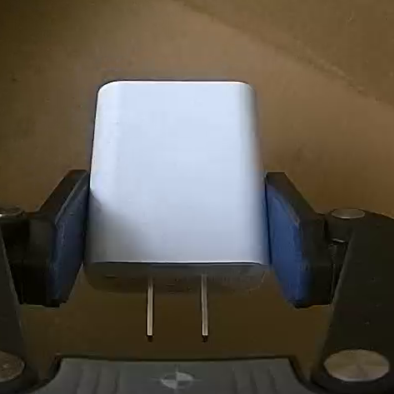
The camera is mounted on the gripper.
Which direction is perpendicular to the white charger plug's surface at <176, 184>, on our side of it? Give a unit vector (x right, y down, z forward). (0.01, -0.43, -0.90)
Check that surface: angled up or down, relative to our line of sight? Up
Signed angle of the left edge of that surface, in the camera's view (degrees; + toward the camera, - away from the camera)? -1
